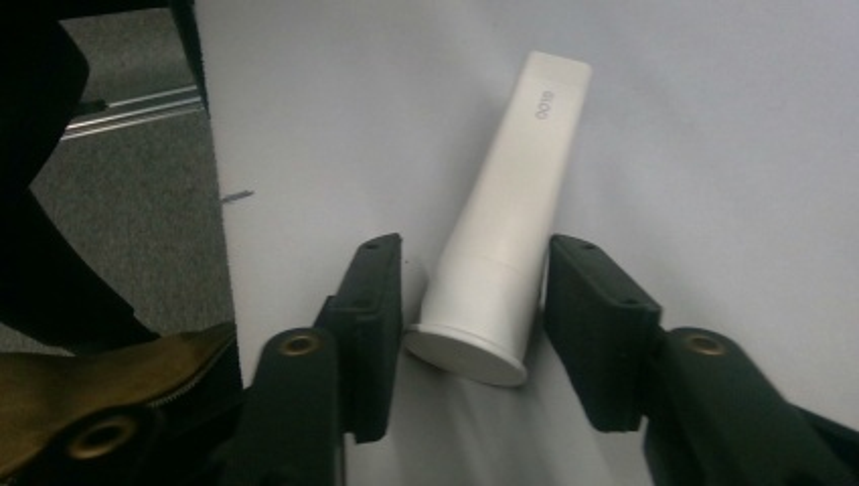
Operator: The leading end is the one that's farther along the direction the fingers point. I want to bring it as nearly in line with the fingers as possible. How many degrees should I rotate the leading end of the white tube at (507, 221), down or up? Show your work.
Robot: Ends: upper (557, 57); lower (460, 374)
Axis, lower to upper (right, down, forward): x=0.33, y=-0.82, z=0.47
Fingers: x=0.00, y=-0.31, z=0.95
Result: turn it down by 42°
